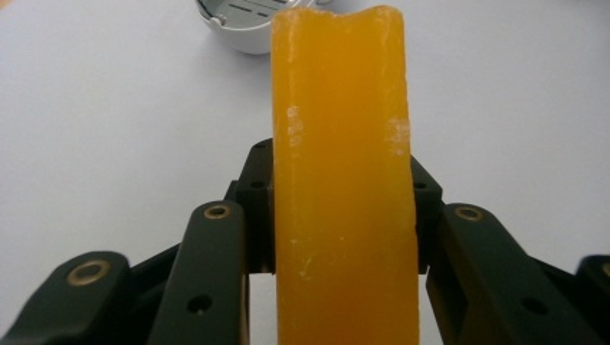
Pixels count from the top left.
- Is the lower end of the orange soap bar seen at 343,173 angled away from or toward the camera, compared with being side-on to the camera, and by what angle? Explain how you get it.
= Ends: lower 348,344; upper 337,3
Axis, upper to lower (right, down, forward): x=0.02, y=0.99, z=-0.11
Result: 8° toward
